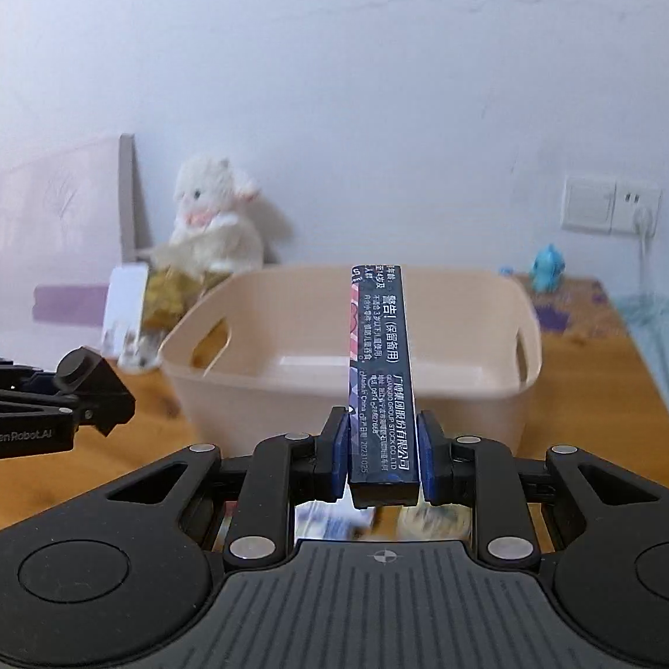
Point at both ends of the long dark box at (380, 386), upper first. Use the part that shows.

(376, 265) and (383, 506)

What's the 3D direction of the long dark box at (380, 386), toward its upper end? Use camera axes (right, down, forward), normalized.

[0.05, -0.69, 0.72]

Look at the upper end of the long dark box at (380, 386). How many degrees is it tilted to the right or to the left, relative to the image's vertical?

to the left by 2°

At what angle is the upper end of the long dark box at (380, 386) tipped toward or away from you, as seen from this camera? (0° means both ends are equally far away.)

away from me by 43°

